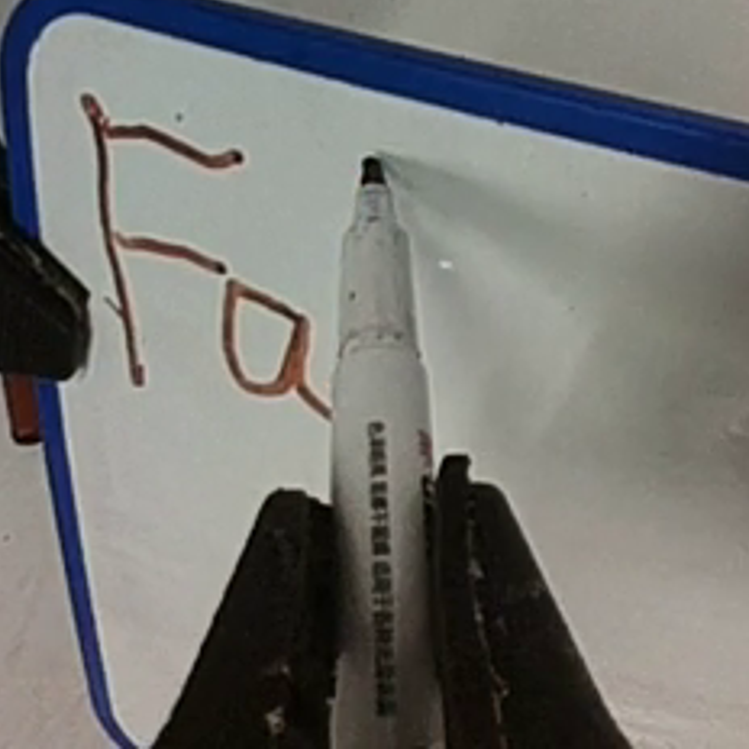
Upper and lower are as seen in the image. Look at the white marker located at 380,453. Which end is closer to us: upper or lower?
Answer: the lower end
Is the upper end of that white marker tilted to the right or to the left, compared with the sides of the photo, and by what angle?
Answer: to the left by 1 degree
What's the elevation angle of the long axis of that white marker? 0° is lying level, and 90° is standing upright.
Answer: 28 degrees
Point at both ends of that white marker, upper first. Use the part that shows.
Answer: 375,159 and 384,748
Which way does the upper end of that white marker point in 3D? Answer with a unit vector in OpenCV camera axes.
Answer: (-0.01, -0.64, 0.77)
